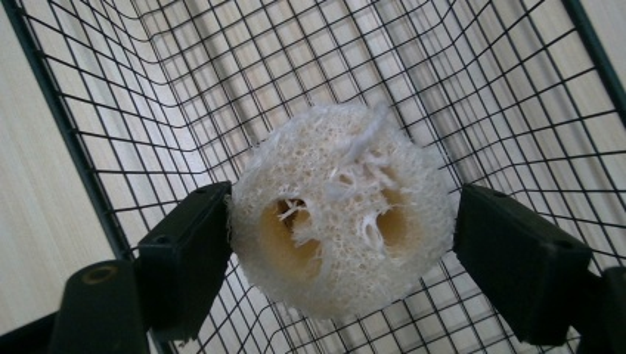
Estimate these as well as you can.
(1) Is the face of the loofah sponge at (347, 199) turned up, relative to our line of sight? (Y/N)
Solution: N
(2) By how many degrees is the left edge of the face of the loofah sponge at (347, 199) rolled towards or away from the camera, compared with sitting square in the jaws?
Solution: 4° away
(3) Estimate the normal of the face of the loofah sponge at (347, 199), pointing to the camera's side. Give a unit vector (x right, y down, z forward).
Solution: x=-0.06, y=0.27, z=-0.96
